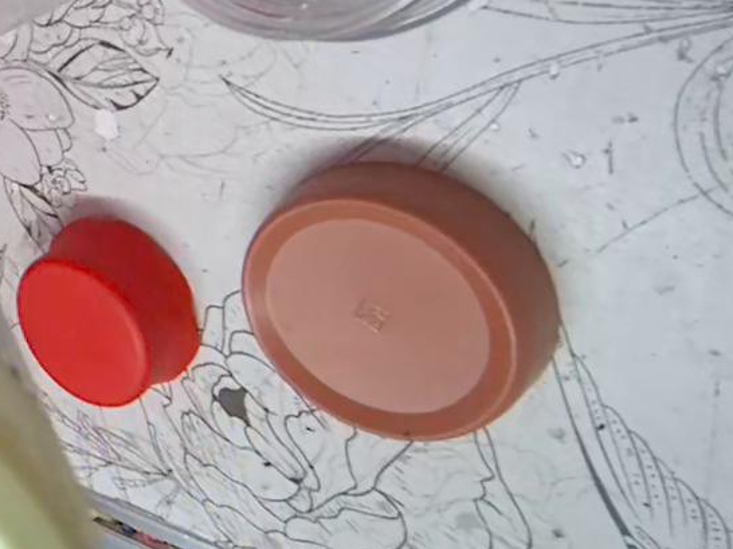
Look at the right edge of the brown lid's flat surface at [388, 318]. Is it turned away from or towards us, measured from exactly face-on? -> Towards us
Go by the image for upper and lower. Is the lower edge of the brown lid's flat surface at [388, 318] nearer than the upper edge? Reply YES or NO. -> NO
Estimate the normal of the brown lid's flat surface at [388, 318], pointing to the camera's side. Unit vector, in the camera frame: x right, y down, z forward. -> [-0.39, 0.44, -0.81]
